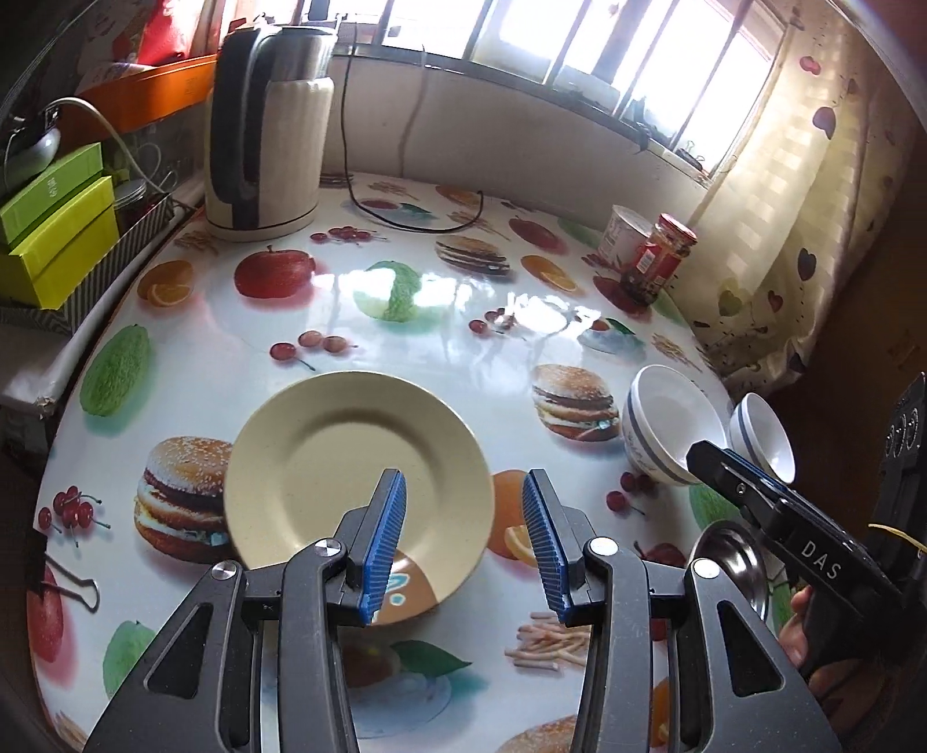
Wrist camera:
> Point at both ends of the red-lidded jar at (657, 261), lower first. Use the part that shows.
(631, 298) and (681, 223)
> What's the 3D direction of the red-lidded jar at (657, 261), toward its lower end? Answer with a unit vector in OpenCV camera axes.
(-0.27, 0.62, 0.73)
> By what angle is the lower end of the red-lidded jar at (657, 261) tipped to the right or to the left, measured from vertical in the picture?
left by 33 degrees
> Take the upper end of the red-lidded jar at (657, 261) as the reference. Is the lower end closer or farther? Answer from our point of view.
farther
